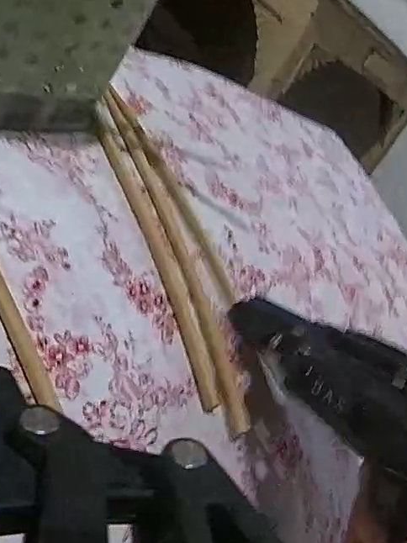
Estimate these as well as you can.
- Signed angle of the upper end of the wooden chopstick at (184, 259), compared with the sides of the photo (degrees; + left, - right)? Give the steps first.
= Ends: upper (105, 91); lower (239, 435)
Result: 21
